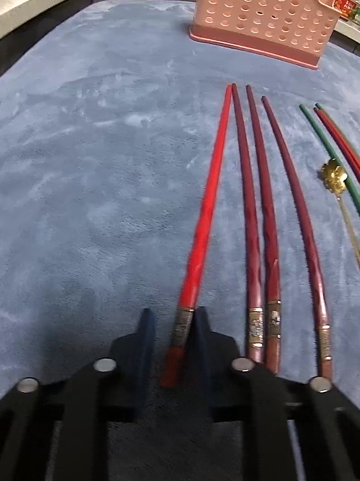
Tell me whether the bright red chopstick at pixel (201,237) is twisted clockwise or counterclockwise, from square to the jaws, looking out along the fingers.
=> CW
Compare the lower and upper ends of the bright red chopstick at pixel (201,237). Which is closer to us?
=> Lower
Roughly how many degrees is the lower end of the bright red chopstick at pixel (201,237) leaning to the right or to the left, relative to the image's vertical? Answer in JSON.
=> {"direction": "left", "degrees": 12}
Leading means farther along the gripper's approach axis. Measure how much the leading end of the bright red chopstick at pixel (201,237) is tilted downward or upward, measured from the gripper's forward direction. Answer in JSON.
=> {"direction": "up", "degrees": 51}
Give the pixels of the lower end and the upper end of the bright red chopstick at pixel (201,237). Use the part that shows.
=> (167,387) and (229,85)
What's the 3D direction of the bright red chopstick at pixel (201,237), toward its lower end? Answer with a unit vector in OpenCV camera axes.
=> x=-0.22, y=0.88, z=-0.42
